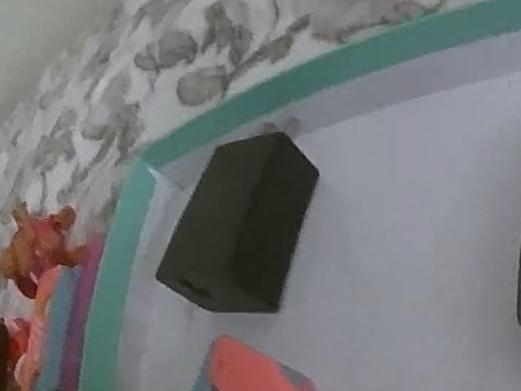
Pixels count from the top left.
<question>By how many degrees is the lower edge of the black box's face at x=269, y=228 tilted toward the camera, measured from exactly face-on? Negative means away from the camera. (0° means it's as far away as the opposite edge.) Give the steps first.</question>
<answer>Normal (right, down, forward): (0.64, -0.06, -0.76)
Result: 3</answer>
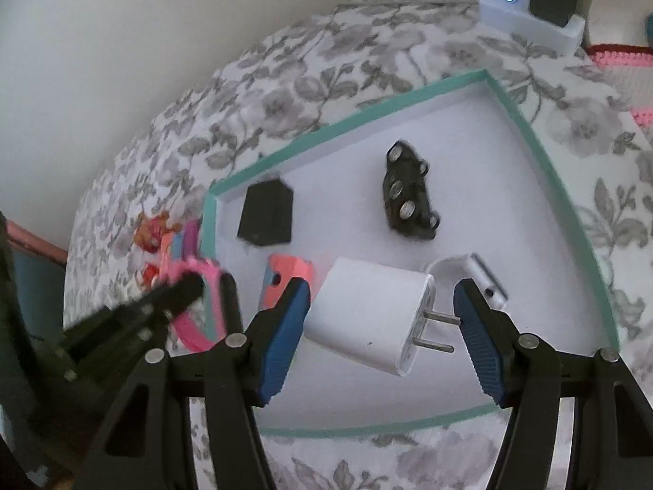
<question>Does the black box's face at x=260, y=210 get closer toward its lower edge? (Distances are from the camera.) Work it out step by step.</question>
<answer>Normal (right, down, forward): (-0.46, -0.29, -0.84)
Result: Yes.</answer>
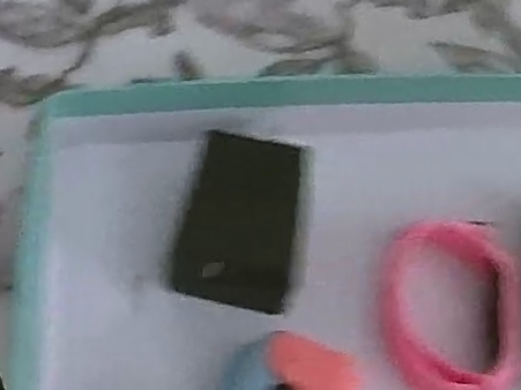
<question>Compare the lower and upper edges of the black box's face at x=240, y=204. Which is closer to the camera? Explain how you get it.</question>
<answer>Normal (right, down, forward): (0.10, -0.53, -0.84)
Result: Lower.</answer>
